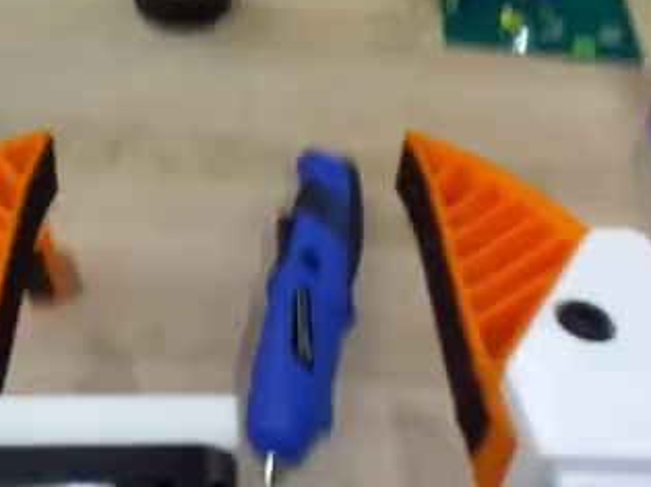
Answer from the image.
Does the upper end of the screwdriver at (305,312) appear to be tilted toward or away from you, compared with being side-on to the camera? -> away
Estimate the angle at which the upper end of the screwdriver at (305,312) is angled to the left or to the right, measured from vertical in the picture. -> 12 deg right
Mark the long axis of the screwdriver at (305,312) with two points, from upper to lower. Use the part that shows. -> (337,154) and (269,486)
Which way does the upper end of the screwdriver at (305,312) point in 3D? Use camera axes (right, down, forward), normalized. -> [0.18, -0.85, 0.50]
